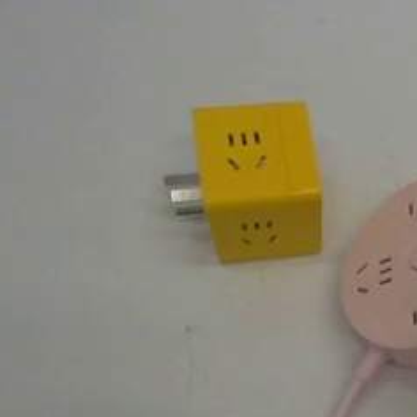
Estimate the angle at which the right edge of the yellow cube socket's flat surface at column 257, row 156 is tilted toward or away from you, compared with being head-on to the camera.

toward by 4 degrees

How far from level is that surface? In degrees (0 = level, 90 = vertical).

1 degree

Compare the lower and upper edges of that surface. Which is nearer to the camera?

lower

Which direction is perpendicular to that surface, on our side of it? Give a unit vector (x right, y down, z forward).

[-0.12, -0.53, -0.84]

